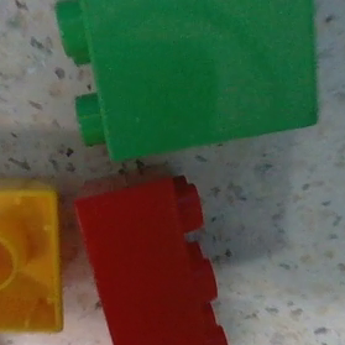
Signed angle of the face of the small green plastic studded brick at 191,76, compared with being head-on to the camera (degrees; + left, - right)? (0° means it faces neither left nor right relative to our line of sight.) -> -6
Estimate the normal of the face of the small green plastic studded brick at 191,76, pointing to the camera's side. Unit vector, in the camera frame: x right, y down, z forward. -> x=0.07, y=0.15, z=-0.99
